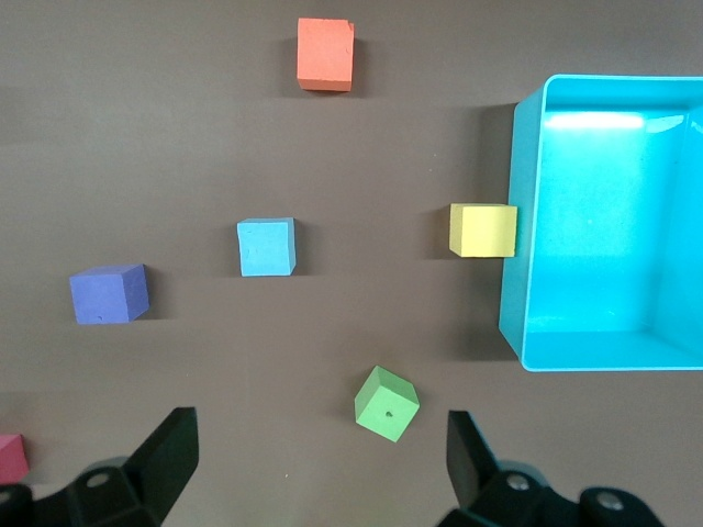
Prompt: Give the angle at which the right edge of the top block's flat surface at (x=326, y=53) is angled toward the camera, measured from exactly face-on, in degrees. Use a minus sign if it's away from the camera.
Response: 4

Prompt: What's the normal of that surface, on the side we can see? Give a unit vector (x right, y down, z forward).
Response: (-0.01, 0.21, -0.98)

